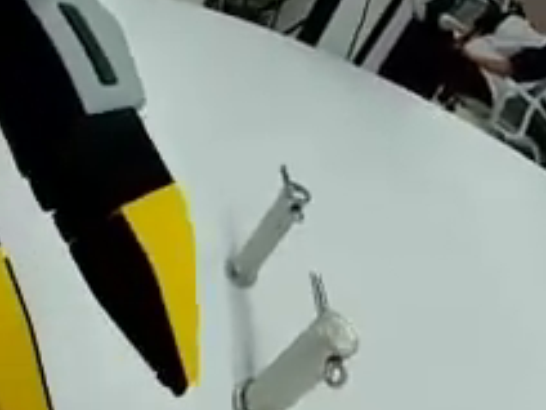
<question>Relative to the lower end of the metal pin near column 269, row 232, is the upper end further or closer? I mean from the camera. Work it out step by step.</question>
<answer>Ends: upper column 305, row 183; lower column 233, row 281
Axis, lower to upper (right, down, forward): x=0.48, y=-0.68, z=-0.56
Result: closer</answer>
